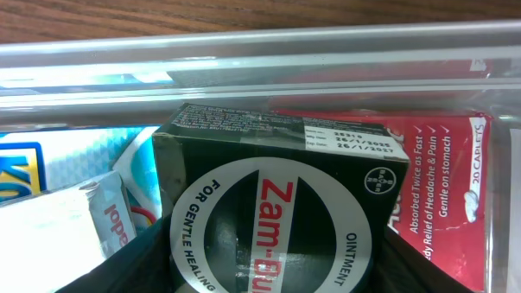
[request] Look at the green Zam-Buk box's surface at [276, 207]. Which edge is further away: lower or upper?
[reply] Lower
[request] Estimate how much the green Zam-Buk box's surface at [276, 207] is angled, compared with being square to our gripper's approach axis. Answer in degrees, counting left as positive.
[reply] 2
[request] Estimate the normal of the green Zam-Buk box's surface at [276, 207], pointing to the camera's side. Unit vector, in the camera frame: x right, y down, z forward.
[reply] (-0.08, 0.30, -0.95)
